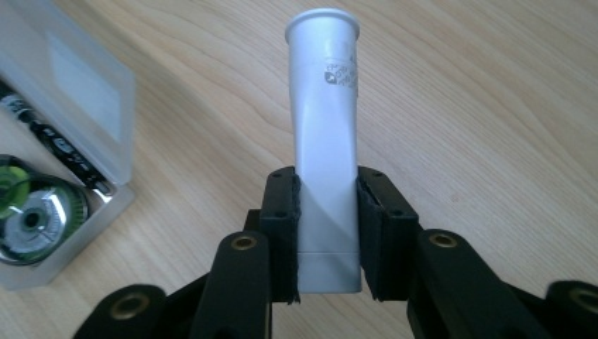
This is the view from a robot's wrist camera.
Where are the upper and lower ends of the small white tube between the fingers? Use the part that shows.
[321, 8] and [332, 293]
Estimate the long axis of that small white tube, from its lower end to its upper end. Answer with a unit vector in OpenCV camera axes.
[-0.02, -0.99, 0.14]
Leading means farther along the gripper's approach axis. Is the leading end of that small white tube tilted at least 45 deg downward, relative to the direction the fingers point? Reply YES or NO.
NO
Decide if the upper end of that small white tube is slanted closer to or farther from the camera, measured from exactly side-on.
farther
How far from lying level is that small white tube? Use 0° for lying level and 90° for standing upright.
8 deg
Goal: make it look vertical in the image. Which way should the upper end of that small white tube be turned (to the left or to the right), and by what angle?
turn it 2 deg right
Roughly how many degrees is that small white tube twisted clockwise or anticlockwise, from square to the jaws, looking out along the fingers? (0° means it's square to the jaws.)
2 deg anticlockwise
